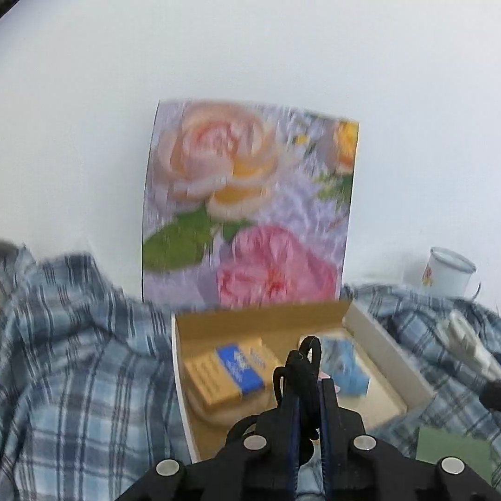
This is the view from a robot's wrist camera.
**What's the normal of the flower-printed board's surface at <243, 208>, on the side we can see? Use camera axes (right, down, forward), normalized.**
x=0.11, y=0.10, z=-0.99

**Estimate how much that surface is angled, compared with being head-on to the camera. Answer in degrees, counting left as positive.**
-5

